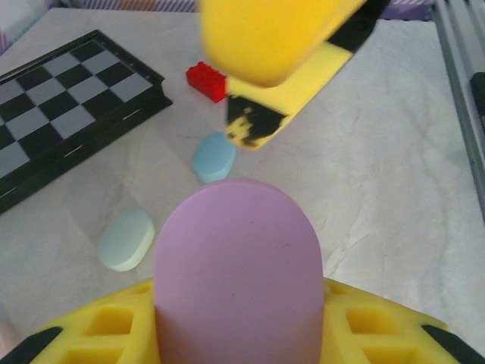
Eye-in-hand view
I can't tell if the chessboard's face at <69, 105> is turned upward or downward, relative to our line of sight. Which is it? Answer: Up.
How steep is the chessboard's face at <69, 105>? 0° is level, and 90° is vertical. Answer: 1 deg.
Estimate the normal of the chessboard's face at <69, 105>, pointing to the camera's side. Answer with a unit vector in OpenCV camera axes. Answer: [-0.06, -0.55, -0.83]
